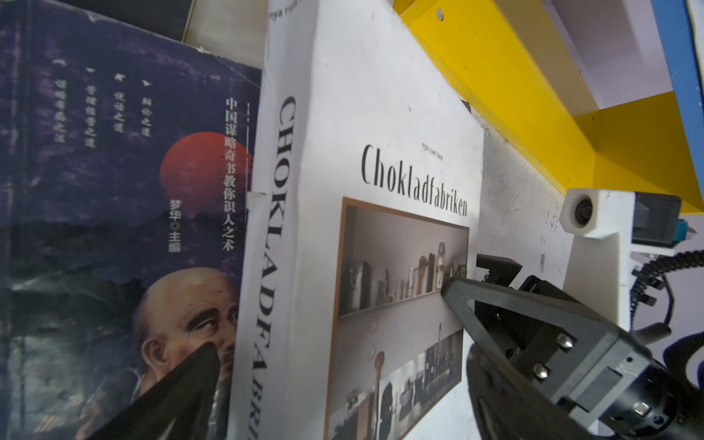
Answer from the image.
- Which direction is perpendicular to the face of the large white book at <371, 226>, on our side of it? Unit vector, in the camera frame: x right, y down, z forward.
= [0.70, 0.05, -0.71]
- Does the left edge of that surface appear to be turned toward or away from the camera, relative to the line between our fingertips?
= Toward.
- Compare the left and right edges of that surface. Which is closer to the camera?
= Left.
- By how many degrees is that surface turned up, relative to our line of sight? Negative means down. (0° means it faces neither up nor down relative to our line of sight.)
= -6
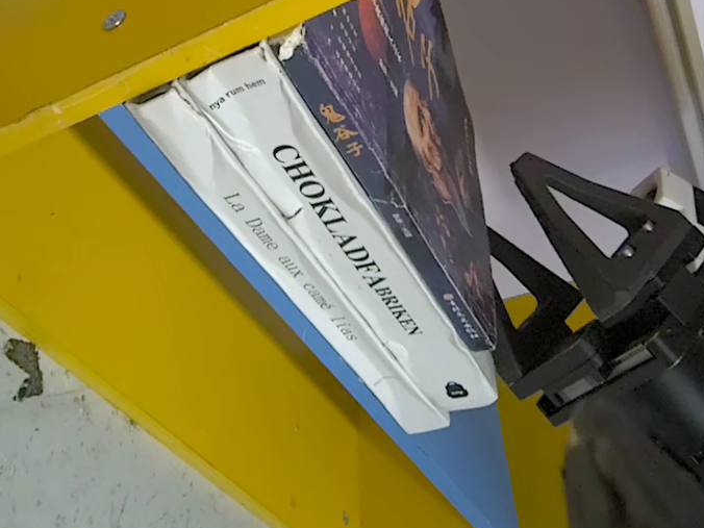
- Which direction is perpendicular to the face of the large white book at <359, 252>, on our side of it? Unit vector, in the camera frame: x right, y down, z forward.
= [0.01, 0.81, -0.59]
